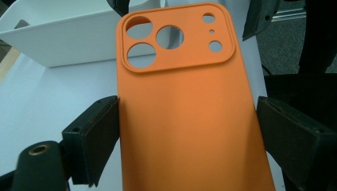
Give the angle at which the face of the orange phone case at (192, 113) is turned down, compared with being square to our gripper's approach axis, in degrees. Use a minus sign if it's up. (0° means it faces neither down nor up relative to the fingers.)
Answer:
-32
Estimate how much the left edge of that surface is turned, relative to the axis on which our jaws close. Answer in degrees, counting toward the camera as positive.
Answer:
-2
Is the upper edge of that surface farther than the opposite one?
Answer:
yes
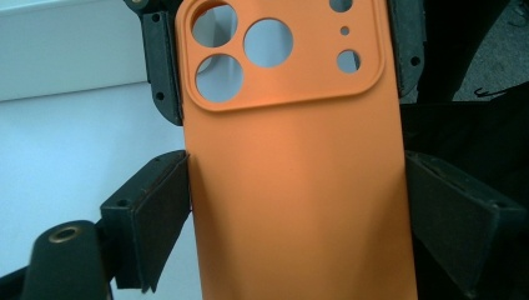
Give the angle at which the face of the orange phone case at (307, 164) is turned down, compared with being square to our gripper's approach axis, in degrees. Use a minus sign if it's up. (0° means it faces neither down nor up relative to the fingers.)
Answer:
-17
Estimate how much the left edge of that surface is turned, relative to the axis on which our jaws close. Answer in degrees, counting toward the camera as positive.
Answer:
-4
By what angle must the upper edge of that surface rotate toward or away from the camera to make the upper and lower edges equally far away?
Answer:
turn it away from the camera by 3 degrees
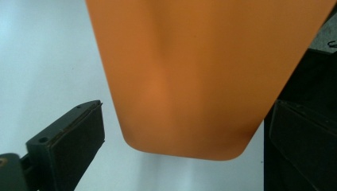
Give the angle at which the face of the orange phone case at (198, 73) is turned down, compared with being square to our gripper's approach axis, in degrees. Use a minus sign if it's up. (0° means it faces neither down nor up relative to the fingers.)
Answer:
25
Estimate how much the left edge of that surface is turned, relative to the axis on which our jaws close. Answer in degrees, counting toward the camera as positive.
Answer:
-7
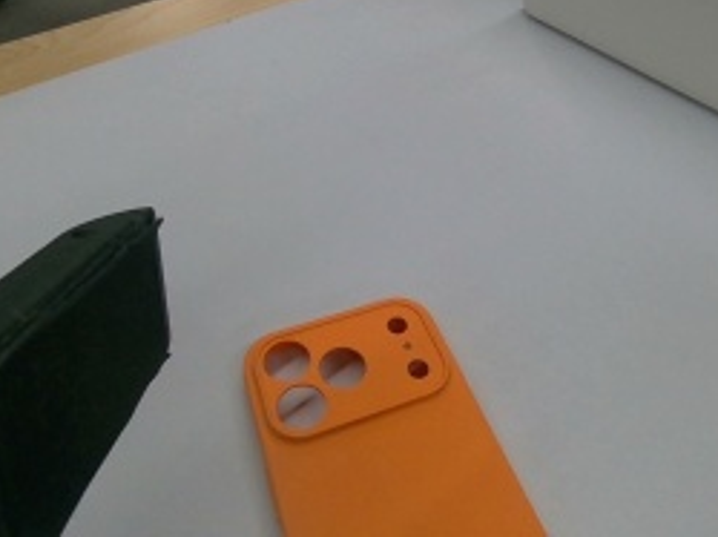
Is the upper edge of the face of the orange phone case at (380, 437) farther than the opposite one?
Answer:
yes
